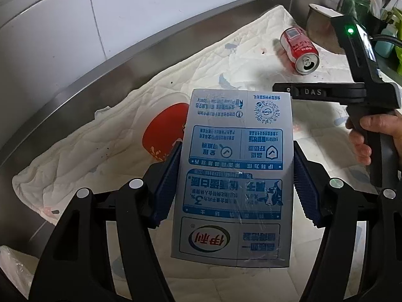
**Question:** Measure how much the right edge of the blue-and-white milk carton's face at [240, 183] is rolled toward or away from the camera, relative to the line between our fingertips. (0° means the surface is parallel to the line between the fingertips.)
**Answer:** 1° toward the camera

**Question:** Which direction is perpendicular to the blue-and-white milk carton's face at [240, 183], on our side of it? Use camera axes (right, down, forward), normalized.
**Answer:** (-0.16, -0.24, -0.96)

